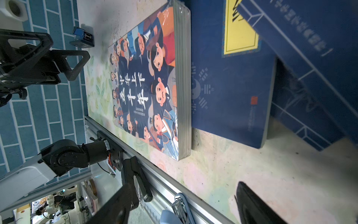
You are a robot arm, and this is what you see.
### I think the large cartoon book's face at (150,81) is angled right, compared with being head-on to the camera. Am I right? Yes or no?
no

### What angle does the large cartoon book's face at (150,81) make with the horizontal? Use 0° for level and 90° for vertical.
5°

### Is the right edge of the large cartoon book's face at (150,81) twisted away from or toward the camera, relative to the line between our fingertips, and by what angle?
toward by 45°

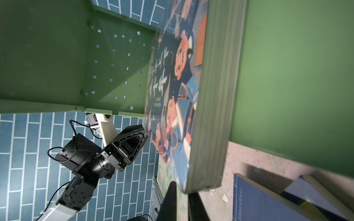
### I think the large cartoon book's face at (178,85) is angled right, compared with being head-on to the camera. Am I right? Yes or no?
no

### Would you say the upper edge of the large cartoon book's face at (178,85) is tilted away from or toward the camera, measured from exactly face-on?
away

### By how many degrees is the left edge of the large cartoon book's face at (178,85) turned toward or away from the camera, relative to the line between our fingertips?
away by 67°

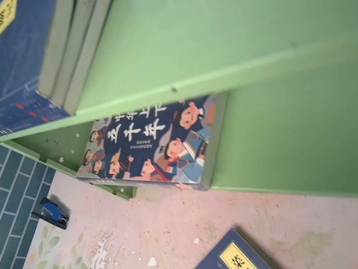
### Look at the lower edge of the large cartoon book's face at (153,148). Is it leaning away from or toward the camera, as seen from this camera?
toward

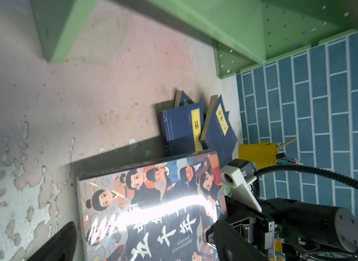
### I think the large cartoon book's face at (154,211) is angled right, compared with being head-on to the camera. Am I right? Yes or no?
yes

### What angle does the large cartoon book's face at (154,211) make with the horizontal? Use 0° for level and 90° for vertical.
14°

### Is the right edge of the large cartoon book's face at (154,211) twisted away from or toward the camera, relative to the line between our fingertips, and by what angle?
away by 27°

